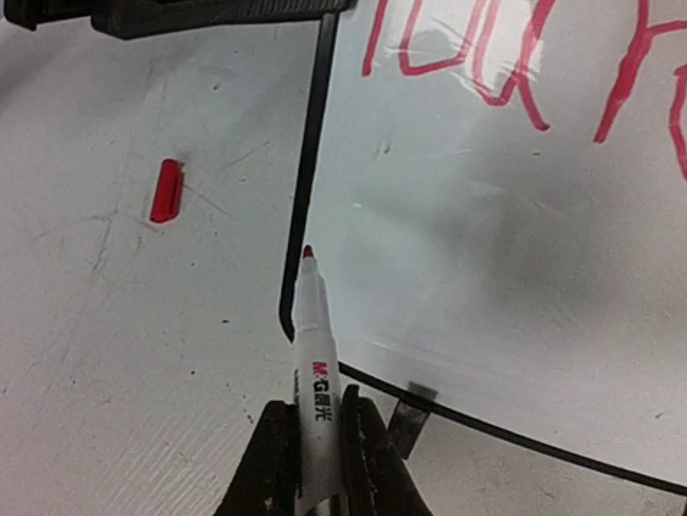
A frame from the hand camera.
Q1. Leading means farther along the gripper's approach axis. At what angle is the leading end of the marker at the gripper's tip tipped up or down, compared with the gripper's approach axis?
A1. 4 degrees down

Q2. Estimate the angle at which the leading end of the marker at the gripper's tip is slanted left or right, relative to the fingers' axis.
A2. 2 degrees left

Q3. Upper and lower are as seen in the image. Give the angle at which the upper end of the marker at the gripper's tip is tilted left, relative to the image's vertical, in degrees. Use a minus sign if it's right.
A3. 3

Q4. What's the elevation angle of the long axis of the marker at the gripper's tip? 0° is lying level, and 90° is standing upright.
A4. 34 degrees

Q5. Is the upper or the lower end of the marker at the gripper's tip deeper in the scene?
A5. The upper end

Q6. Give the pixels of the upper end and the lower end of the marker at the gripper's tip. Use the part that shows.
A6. (x=309, y=247) and (x=324, y=515)

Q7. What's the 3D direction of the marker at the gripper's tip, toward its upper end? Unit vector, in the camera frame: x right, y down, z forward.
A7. x=-0.09, y=-0.53, z=0.84

